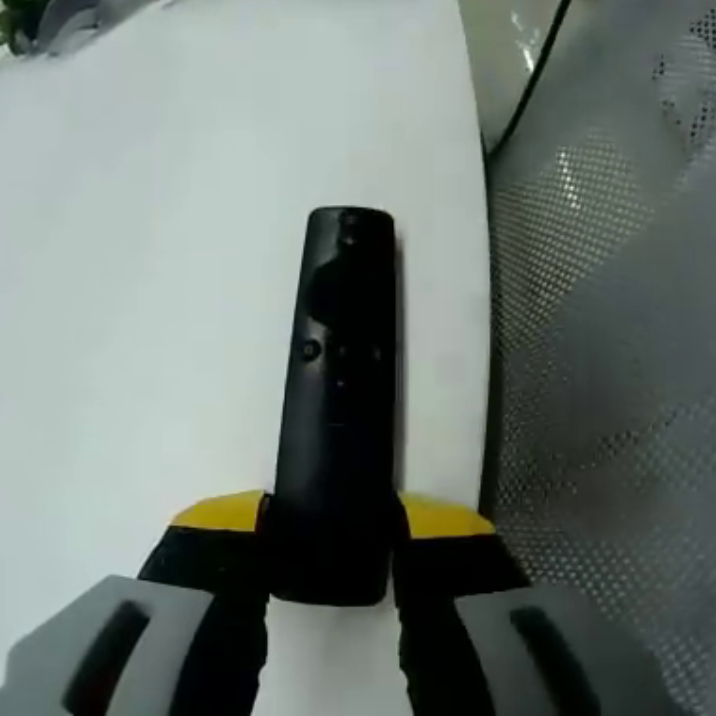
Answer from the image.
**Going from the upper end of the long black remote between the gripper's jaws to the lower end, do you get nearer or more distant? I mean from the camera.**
nearer

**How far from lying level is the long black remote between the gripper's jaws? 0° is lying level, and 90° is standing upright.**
7 degrees

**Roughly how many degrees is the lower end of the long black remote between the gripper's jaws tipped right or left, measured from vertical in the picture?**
4 degrees left

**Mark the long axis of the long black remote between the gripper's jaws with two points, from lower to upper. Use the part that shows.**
(321, 604) and (350, 207)

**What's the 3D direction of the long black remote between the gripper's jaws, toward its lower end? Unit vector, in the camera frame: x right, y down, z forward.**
[-0.05, 0.97, -0.24]

